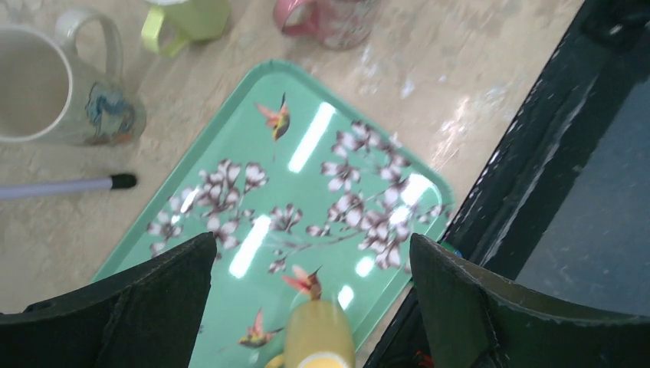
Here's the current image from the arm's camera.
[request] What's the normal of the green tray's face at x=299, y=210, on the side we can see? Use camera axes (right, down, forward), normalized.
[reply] (0.05, 0.00, -1.00)
